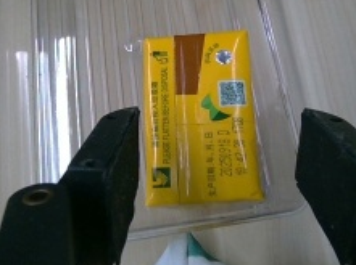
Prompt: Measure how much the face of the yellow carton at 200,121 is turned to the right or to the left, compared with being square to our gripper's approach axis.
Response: left by 5°

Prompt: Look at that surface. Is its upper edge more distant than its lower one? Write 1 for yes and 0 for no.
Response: 1

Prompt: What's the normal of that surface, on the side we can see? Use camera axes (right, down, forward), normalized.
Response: x=-0.08, y=-0.20, z=-0.98

